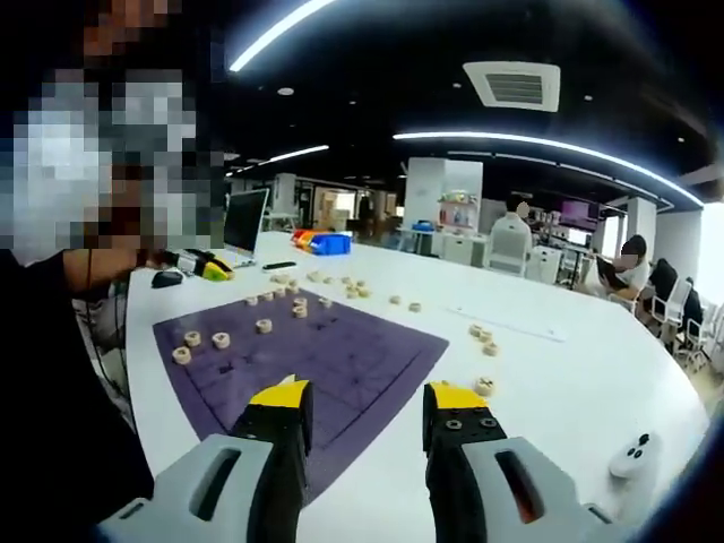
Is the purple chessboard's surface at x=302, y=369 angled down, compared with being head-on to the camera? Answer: no
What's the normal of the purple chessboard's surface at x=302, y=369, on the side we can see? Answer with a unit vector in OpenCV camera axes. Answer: (0.08, -0.96, -0.25)
